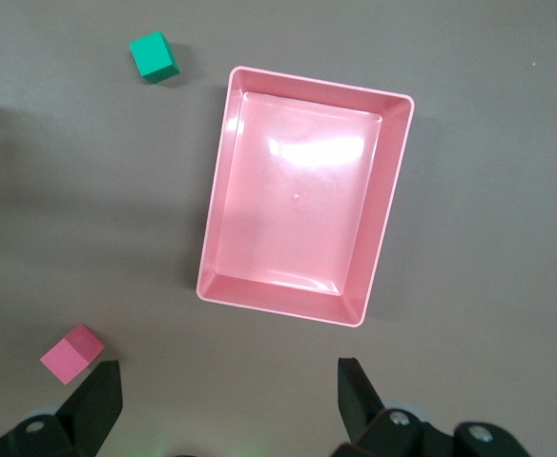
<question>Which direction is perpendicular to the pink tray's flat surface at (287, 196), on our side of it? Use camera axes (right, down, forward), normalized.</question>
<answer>x=0.01, y=0.17, z=-0.99</answer>
